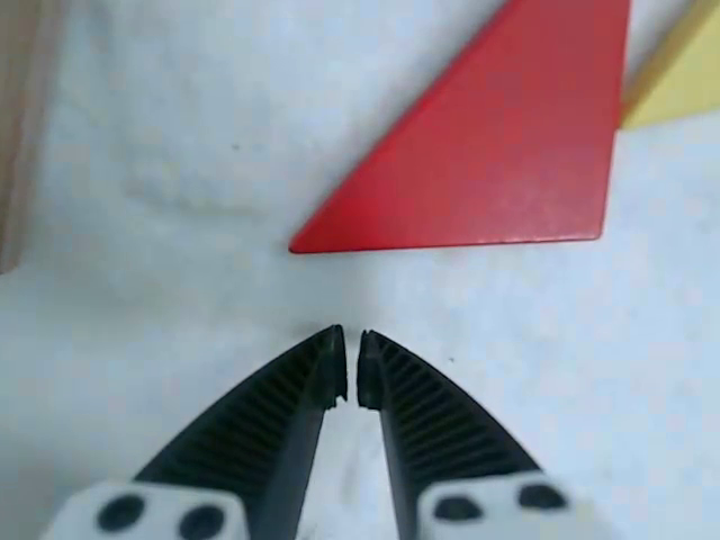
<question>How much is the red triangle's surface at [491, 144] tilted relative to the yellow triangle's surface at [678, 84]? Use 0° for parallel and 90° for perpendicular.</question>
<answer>2°</answer>
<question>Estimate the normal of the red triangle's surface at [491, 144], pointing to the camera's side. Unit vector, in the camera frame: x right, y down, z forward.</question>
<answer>x=-0.03, y=0.36, z=-0.93</answer>
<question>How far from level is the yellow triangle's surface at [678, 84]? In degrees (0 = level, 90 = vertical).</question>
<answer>1°</answer>
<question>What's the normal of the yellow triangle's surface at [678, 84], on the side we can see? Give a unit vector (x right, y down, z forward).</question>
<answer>x=0.01, y=0.36, z=-0.93</answer>
